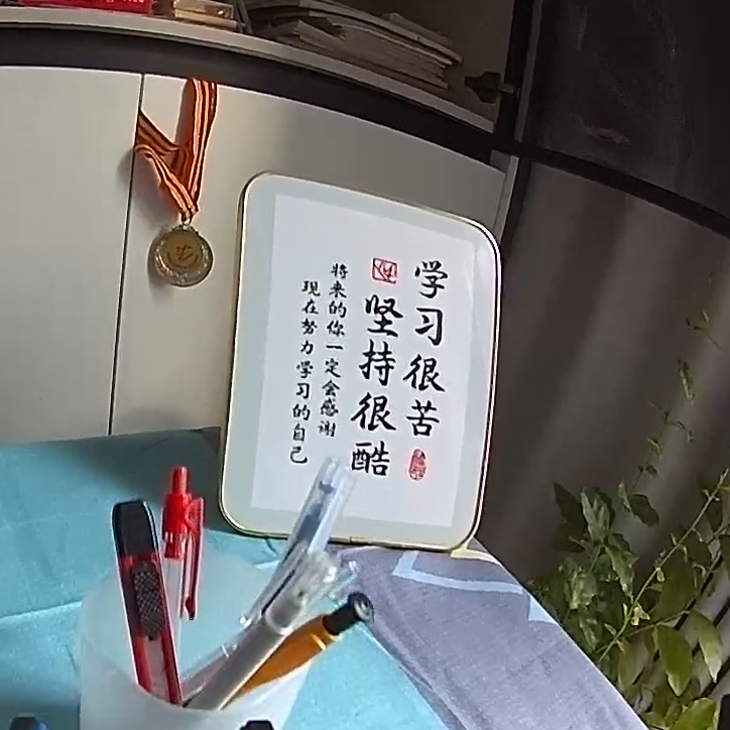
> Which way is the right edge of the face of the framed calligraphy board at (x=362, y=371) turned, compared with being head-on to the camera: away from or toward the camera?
away from the camera
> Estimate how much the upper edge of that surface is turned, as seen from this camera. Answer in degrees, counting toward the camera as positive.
-4
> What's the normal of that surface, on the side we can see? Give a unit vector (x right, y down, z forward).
[0.40, -0.07, -0.91]
